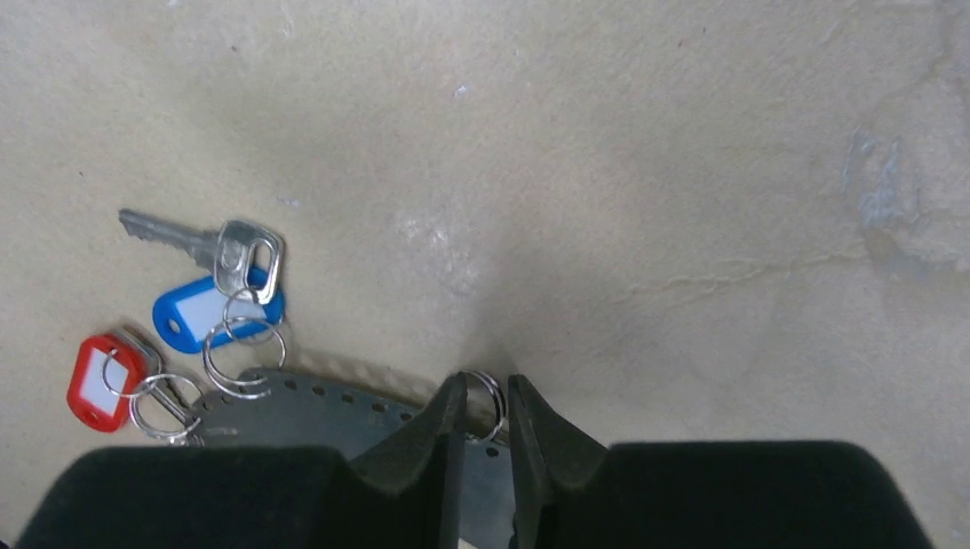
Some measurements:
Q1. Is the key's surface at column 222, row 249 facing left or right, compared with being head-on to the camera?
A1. left

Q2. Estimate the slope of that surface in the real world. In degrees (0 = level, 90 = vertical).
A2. 4 deg

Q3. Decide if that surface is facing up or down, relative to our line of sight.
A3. down

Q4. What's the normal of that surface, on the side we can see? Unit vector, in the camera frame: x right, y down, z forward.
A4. (-0.18, 0.32, -0.93)

